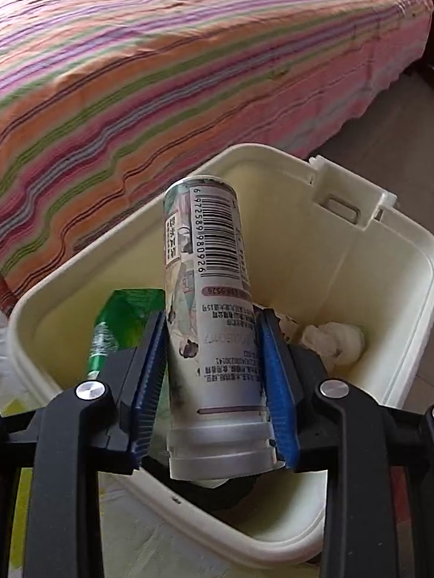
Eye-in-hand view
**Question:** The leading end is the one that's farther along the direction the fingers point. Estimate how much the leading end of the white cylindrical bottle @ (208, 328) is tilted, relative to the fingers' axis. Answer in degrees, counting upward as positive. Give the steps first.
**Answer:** Ends: upper (198, 176); lower (220, 479)
Axis, lower to upper (right, down, forward): (-0.08, -0.93, 0.35)
Fingers: (-0.02, -0.43, 0.90)
Result: 44

